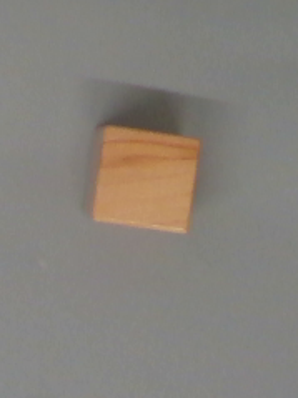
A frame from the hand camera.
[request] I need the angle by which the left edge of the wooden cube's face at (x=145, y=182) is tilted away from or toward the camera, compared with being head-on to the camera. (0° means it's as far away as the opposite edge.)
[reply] 10° toward
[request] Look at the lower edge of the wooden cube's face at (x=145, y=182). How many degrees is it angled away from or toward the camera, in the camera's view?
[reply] 2° away
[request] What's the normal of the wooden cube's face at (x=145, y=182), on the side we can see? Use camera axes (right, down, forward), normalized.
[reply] x=0.17, y=0.05, z=-0.98
